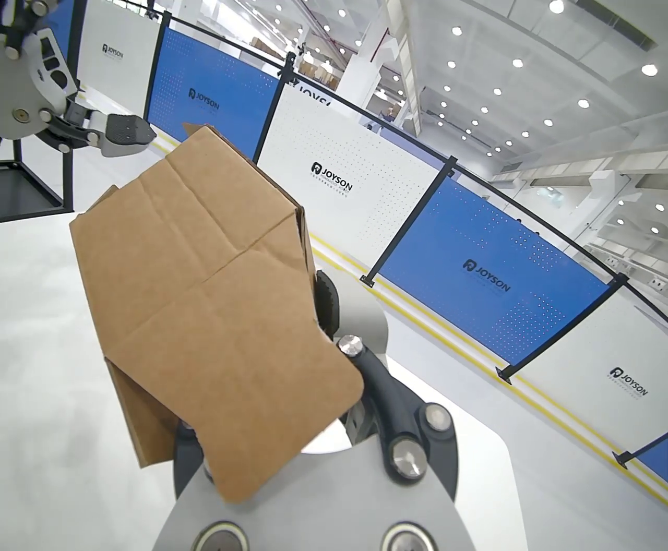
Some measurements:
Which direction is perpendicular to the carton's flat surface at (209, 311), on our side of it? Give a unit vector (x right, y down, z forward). (-0.06, -0.43, -0.90)
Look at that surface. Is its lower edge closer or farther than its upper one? closer
